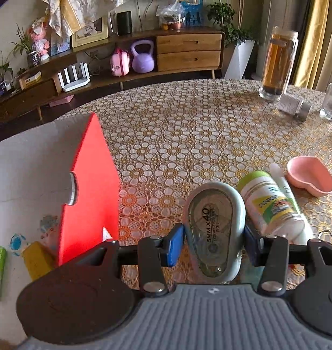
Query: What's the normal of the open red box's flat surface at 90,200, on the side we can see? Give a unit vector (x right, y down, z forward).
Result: (0.99, -0.14, -0.02)
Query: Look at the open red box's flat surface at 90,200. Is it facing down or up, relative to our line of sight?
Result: Up.
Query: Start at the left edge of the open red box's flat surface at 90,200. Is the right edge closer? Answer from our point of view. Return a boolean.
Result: False
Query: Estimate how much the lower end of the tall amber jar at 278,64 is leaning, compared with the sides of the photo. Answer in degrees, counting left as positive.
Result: 12
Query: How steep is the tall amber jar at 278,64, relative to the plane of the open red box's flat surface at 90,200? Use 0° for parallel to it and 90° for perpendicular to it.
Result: 2°.
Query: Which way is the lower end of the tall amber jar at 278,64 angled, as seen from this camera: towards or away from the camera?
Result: Away.
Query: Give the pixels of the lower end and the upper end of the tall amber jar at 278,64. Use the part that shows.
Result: 270,101 and 285,28
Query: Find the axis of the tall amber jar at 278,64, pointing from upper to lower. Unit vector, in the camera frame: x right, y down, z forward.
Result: (0.15, 0.62, 0.77)
